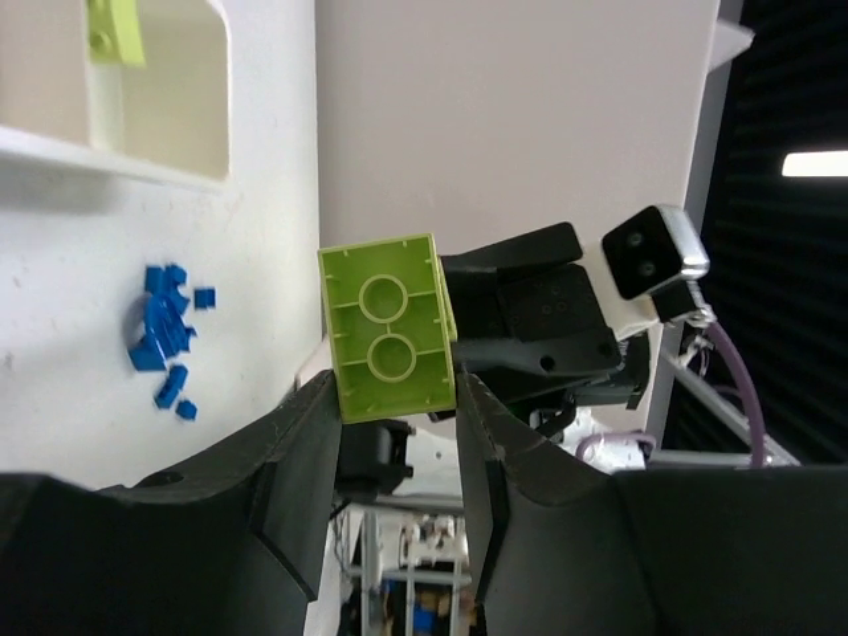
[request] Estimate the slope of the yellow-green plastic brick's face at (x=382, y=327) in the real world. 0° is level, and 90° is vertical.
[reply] 86 degrees
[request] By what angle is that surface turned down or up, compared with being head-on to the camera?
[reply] 1 degree up
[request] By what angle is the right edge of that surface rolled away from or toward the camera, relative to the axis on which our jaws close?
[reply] 3 degrees away from the camera
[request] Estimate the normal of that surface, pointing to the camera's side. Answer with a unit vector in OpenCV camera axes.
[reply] (0.04, -0.04, -1.00)
